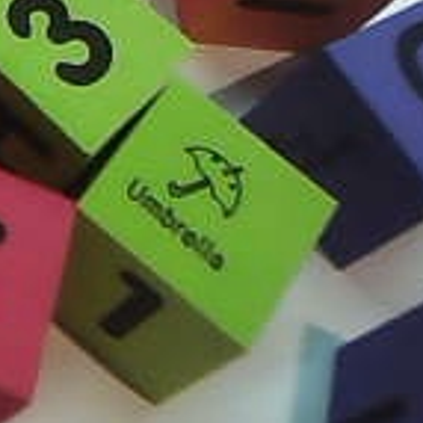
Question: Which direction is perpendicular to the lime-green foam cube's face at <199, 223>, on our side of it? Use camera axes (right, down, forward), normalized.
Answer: (0.47, -0.39, -0.79)

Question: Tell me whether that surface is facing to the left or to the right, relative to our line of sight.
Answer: to the right

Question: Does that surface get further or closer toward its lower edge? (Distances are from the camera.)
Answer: closer

